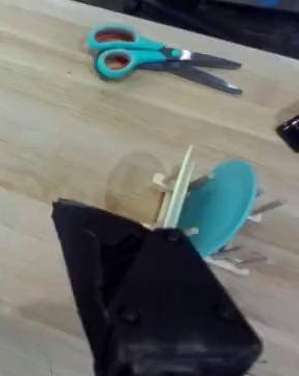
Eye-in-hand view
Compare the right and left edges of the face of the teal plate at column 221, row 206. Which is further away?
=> left
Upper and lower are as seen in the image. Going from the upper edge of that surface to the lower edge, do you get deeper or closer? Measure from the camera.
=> closer
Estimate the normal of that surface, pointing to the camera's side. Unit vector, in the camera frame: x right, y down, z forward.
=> (-0.82, -0.45, -0.36)
